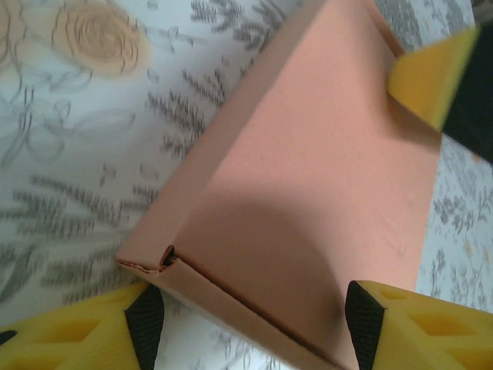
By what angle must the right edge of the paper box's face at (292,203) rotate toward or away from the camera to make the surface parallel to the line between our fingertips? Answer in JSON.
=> {"turn": "toward", "degrees": 36}
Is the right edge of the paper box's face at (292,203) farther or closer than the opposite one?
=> farther
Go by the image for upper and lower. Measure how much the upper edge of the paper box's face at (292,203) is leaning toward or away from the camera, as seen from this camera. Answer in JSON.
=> {"direction": "away", "degrees": 6}
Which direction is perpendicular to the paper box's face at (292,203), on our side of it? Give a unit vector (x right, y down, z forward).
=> (0.57, -0.12, -0.82)
